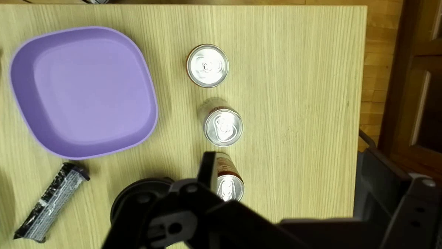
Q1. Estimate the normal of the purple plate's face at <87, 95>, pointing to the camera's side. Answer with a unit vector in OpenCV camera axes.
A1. x=0.15, y=0.21, z=-0.97

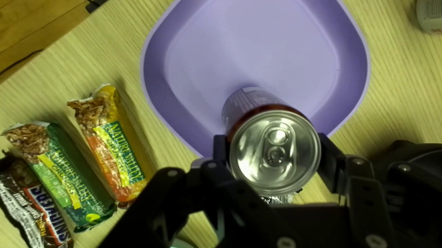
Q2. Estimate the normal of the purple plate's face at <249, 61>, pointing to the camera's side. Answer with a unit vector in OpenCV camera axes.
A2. x=0.03, y=0.29, z=-0.96

